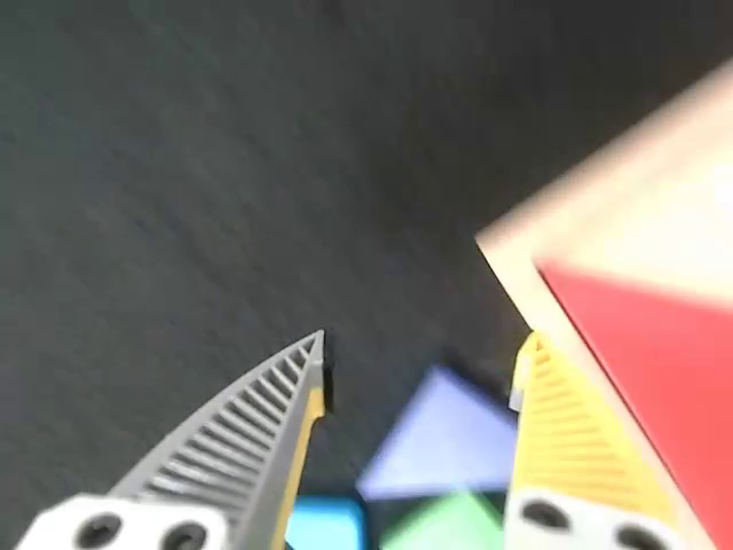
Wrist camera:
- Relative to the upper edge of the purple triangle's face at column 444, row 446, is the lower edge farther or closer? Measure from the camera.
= Farther
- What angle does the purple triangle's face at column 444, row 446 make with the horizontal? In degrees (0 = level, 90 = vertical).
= 1 degree
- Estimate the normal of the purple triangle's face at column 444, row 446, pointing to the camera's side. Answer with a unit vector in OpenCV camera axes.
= [-0.23, 0.15, -0.96]
